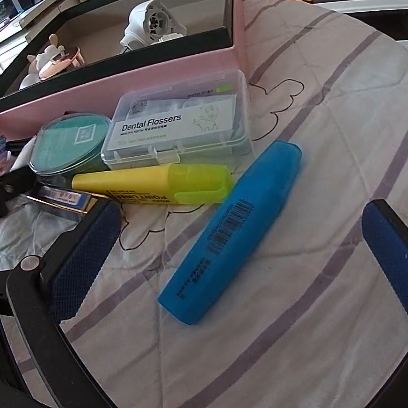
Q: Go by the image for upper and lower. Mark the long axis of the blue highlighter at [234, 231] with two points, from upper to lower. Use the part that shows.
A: [292, 143] and [173, 315]
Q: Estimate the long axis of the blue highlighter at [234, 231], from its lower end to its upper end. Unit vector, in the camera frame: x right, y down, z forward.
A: [0.58, -0.79, 0.19]
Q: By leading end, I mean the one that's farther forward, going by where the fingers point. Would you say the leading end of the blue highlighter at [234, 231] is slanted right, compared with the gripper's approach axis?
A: Yes.
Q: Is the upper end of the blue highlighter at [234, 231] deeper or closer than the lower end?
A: Deeper.
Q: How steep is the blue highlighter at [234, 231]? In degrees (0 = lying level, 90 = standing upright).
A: 3°.
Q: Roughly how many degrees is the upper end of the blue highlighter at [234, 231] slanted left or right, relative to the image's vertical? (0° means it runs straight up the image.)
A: 35° right.
